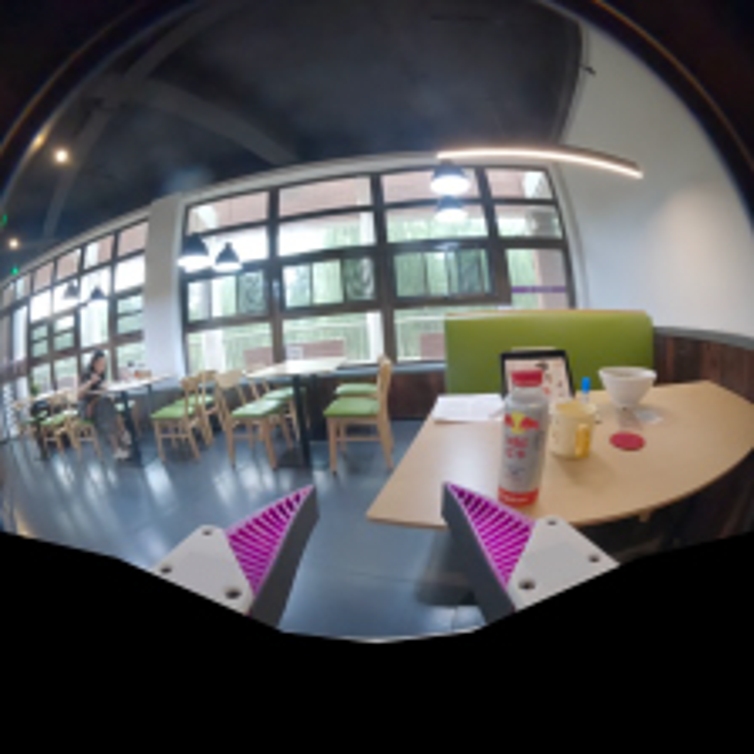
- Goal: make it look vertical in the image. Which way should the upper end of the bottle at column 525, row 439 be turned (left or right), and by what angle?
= Turn it left by 5°.
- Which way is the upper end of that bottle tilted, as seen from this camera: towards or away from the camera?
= Towards.
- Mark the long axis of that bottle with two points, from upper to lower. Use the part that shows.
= column 528, row 371 and column 517, row 506
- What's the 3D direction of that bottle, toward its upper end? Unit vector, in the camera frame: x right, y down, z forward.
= [-0.03, -1.00, -0.07]
